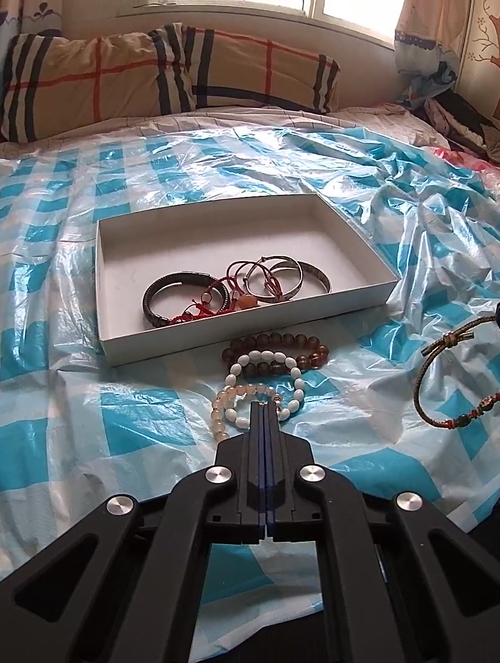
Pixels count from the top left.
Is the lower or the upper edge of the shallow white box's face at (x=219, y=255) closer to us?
lower

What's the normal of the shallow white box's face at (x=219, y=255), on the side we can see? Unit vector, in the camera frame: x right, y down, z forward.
x=0.11, y=-0.61, z=-0.78

